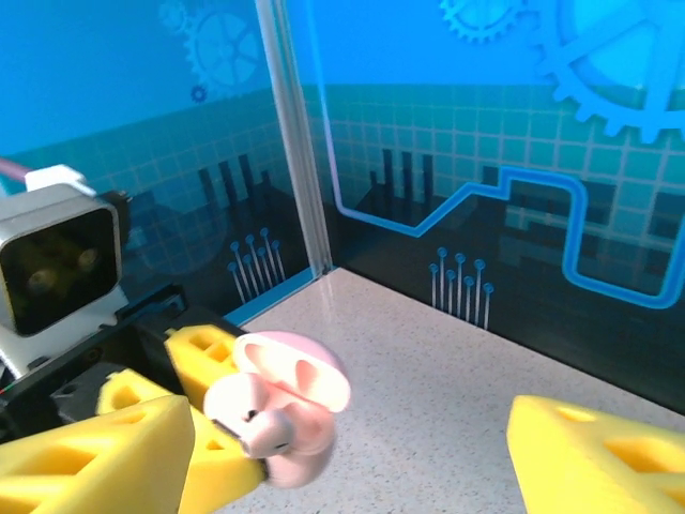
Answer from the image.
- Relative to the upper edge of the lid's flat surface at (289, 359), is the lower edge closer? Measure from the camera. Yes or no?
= no
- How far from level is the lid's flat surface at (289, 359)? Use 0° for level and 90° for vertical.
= 73°
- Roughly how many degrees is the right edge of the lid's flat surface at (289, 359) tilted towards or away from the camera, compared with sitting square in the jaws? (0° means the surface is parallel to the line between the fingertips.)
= 22° towards
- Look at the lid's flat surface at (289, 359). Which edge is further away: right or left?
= left
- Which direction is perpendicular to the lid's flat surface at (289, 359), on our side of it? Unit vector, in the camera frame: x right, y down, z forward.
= [-0.38, 0.24, -0.89]
